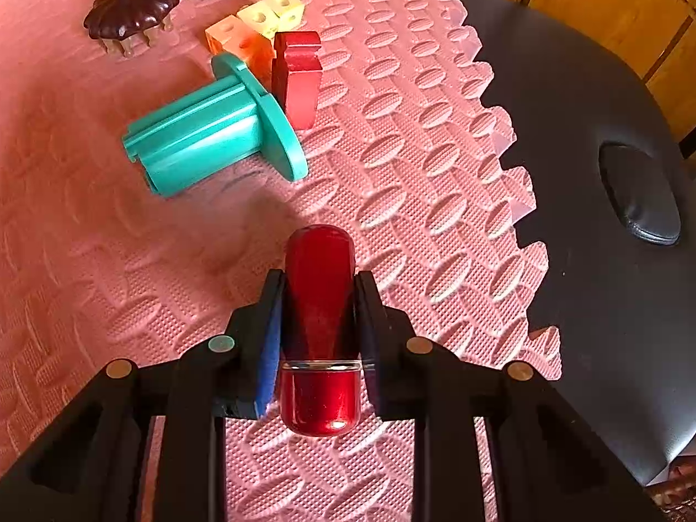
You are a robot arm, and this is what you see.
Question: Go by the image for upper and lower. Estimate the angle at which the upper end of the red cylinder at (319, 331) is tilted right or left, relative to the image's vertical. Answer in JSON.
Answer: {"direction": "right", "degrees": 1}

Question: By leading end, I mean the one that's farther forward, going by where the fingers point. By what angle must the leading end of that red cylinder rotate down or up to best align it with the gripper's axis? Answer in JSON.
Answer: {"turn": "down", "degrees": 46}

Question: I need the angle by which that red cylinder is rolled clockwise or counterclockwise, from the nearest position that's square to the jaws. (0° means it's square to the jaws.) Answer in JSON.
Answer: {"direction": "clockwise", "degrees": 1}

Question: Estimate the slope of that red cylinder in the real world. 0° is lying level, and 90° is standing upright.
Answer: 1 degree.

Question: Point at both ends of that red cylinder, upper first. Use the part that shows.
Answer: (320, 225) and (317, 436)

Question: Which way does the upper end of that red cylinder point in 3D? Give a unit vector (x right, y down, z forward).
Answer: (-0.02, -0.96, 0.29)

